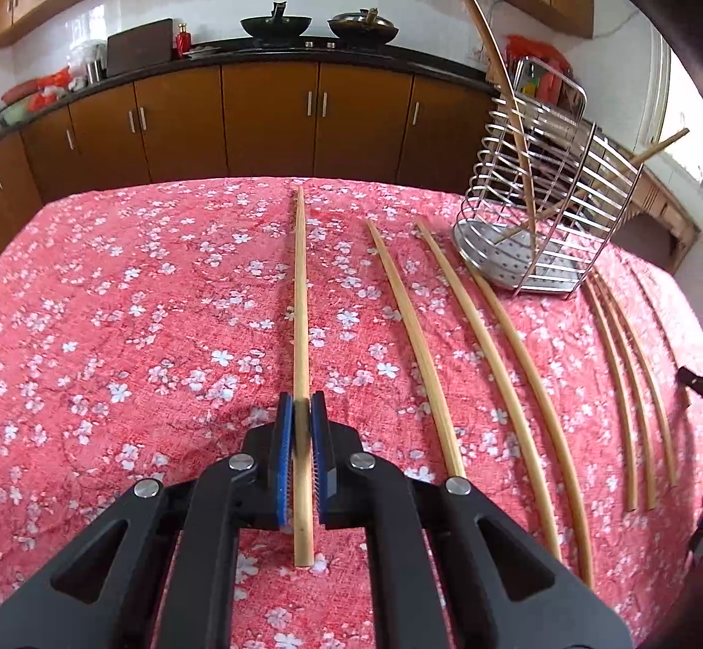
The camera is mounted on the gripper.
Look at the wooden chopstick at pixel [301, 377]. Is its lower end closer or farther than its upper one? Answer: closer
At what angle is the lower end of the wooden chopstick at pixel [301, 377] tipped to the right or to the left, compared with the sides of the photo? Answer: 1 deg right
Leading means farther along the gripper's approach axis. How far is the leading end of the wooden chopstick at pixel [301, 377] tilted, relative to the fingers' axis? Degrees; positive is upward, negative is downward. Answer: 35
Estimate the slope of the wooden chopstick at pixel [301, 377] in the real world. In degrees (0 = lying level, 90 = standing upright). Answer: 1 deg
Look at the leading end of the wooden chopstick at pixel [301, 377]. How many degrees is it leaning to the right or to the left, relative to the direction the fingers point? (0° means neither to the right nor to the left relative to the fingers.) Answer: 1 deg left
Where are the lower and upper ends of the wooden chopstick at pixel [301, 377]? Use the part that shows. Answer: [304, 566] and [299, 185]
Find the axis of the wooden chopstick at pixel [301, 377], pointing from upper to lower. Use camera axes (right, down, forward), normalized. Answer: [0.11, 0.77, -0.63]
